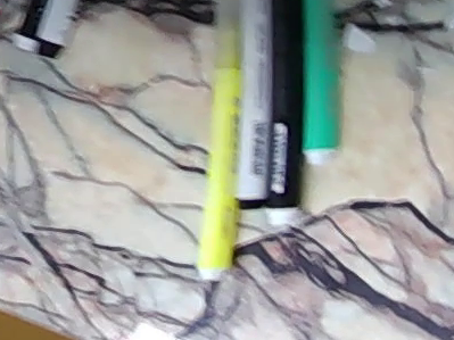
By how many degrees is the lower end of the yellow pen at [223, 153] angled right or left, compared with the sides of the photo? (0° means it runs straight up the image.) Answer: 3 deg left
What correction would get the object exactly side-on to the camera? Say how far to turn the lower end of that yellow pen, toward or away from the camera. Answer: turn it 2 deg away from the camera
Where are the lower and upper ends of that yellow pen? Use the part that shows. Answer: [212, 279] and [226, 25]
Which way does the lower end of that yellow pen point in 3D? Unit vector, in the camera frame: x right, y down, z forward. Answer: x=-0.01, y=1.00, z=-0.01
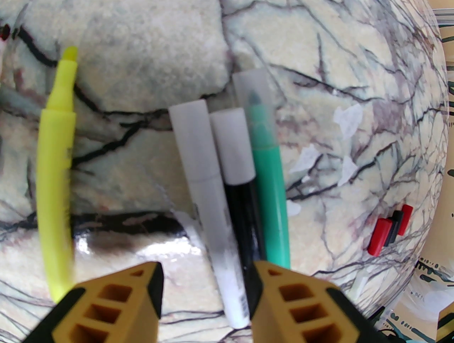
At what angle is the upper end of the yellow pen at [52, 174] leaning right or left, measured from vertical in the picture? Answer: 2 deg right
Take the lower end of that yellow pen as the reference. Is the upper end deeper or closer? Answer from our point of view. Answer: closer
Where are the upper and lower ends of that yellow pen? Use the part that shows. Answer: [74, 46] and [64, 302]
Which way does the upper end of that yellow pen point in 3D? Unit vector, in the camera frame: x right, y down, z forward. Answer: x=0.18, y=-0.97, z=-0.14
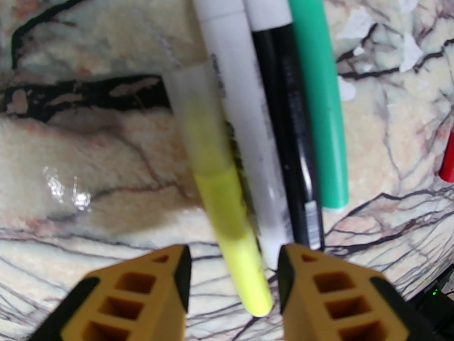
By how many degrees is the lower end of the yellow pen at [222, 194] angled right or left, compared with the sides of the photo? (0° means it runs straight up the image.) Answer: 16 deg right
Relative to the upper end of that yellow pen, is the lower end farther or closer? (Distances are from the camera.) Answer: farther
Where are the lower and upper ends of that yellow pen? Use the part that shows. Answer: [261, 316] and [188, 67]
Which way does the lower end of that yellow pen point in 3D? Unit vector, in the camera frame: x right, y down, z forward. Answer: x=0.22, y=0.86, z=0.46
